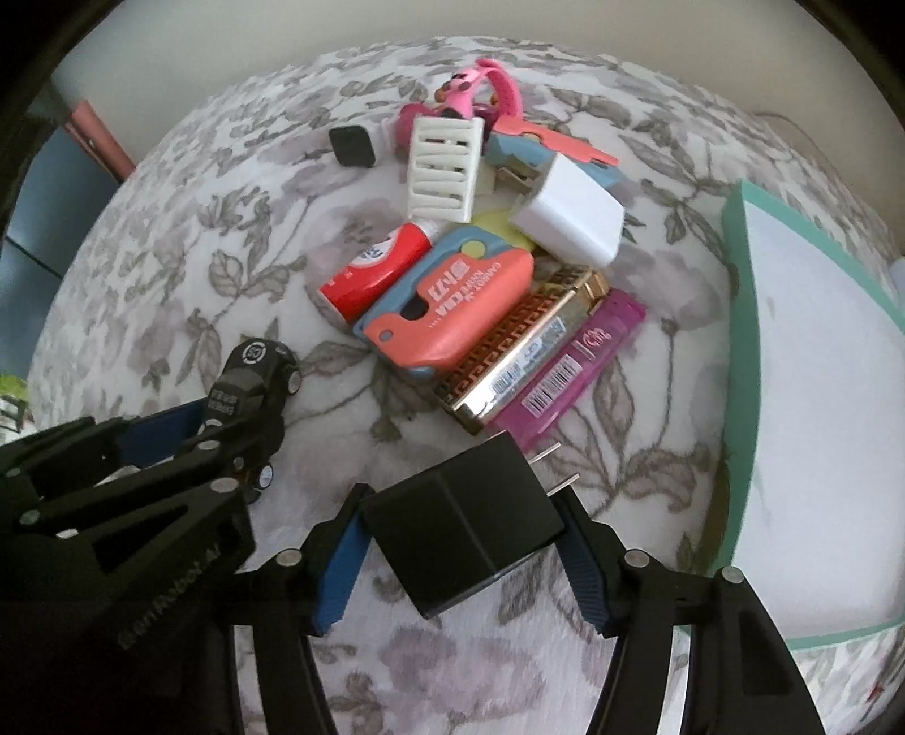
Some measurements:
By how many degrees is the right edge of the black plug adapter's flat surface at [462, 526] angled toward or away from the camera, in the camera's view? 0°
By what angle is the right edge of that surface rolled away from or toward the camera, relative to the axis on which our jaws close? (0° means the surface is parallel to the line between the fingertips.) toward by 1°
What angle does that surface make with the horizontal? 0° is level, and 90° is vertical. 7°
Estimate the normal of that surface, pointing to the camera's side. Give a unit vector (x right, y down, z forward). [-0.03, -0.40, -0.91]
